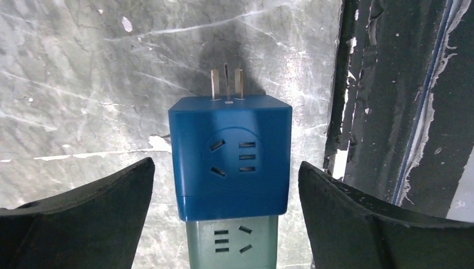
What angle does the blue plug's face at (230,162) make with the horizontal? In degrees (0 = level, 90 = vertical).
11°
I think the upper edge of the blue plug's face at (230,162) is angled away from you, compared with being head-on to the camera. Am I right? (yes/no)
No
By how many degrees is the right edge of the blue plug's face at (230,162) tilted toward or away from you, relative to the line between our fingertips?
Away by 6°
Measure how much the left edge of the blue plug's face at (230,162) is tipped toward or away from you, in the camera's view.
Toward by 4°
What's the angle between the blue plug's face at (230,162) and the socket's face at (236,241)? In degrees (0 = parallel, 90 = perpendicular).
8°
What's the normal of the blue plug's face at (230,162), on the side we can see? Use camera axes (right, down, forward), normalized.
(0.10, 0.21, -0.97)
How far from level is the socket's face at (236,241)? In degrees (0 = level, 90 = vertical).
3°
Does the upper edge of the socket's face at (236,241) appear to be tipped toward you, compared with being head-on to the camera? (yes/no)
Yes
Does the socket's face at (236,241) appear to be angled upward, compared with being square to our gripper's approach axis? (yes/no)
Yes
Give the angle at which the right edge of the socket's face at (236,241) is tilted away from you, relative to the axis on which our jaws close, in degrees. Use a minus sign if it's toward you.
5
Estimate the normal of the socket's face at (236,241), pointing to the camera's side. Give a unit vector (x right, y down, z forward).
(0.09, 0.34, -0.93)
